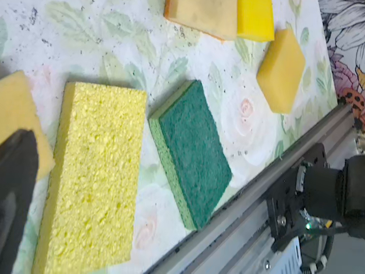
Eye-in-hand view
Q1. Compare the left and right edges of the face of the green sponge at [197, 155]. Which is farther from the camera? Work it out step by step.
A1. Normal (right, down, forward): [0.73, 0.06, -0.68]
Result: right

